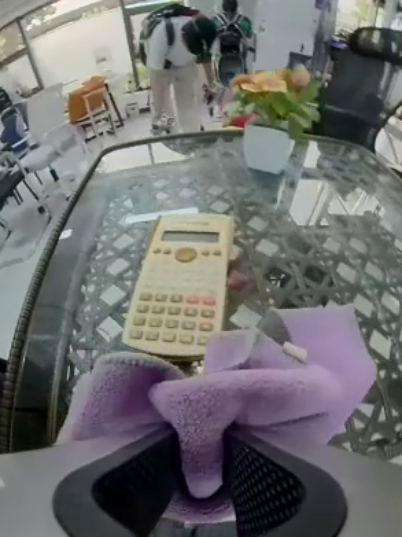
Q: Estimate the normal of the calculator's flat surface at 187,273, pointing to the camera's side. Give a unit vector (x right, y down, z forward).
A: x=-0.04, y=-0.62, z=-0.78
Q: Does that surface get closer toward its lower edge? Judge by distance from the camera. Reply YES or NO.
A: YES
